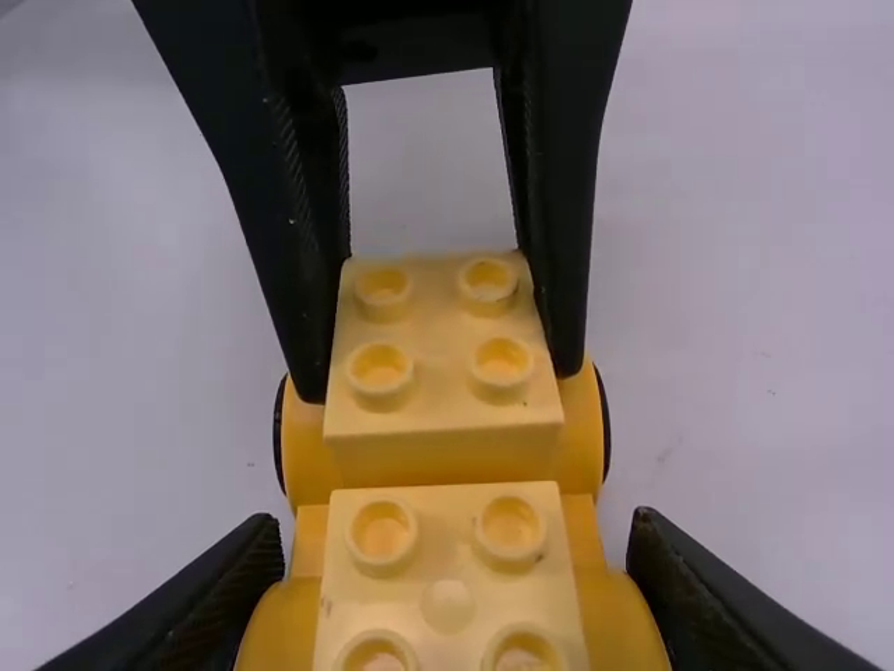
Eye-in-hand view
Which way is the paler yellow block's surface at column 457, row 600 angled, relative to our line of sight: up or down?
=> up
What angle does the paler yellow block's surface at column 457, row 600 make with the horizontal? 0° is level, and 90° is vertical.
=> 4 degrees
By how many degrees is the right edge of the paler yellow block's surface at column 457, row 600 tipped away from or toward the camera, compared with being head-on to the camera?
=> 3 degrees toward
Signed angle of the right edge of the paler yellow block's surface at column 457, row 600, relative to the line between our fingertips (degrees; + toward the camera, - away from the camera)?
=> 3
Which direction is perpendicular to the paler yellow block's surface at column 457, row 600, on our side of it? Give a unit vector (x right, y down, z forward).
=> [-0.07, -0.69, -0.72]
